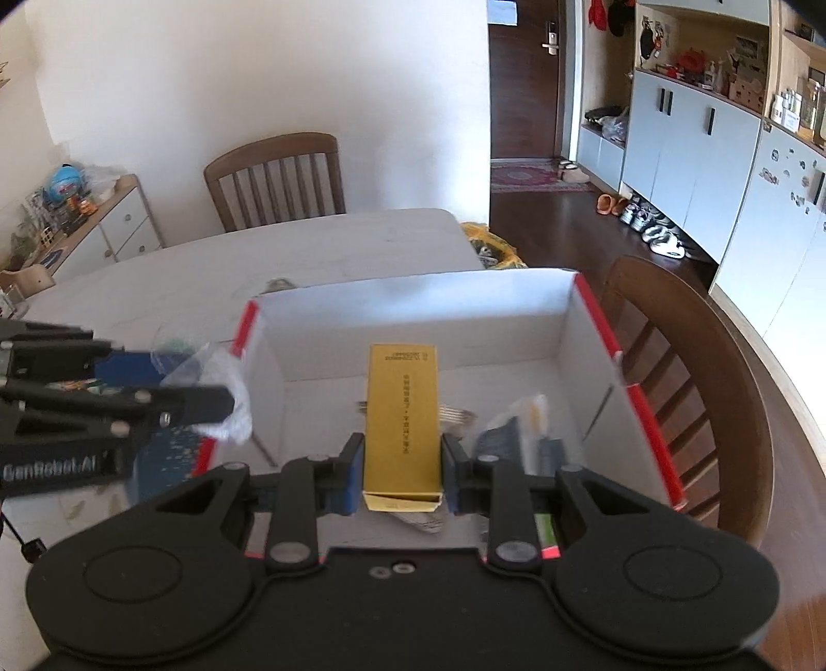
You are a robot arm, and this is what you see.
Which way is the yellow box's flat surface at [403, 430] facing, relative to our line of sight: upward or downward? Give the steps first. Normal (right, down, forward): x=0.00, y=-0.60, z=-0.80
Result: up
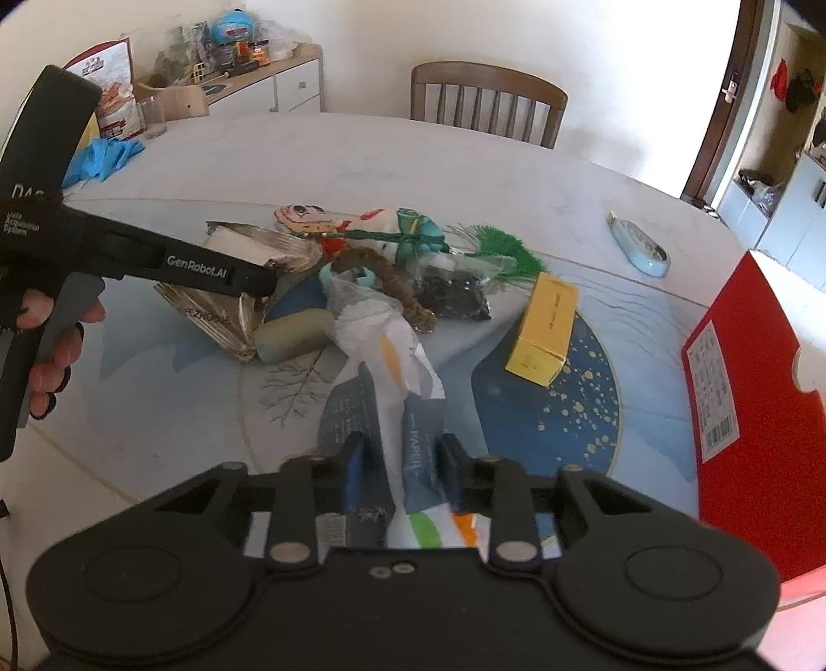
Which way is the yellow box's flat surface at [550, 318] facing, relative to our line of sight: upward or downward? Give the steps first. Normal (right, down, forward): x=0.11, y=-0.64, z=-0.76
Result: up
